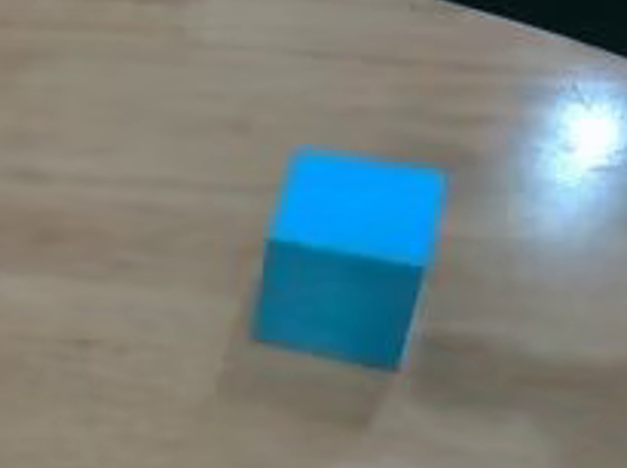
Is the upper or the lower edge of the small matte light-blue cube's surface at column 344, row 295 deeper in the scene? the lower edge
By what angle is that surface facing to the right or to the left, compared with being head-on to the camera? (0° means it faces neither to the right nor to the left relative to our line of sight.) to the left by 12 degrees
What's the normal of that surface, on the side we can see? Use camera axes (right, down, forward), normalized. [-0.17, 0.65, -0.74]
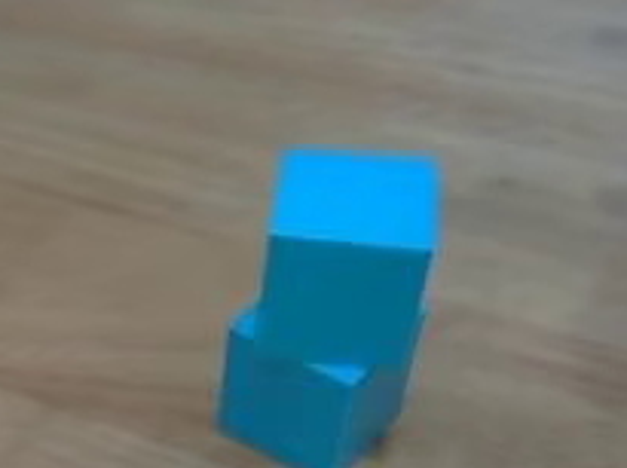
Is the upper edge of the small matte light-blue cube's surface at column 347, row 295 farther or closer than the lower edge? closer
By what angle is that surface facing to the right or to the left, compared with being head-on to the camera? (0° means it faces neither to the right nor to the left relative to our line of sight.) to the left by 4 degrees
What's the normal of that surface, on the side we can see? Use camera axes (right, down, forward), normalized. [-0.08, 0.57, -0.82]
